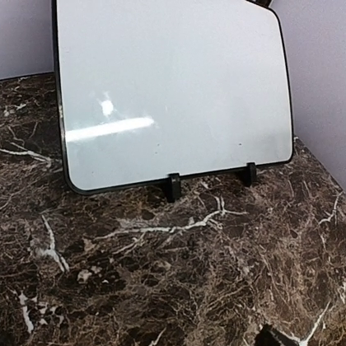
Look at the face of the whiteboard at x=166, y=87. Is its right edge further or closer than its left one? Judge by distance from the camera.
further
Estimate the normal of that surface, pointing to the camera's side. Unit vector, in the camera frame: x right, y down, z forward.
[0.55, 0.07, -0.83]
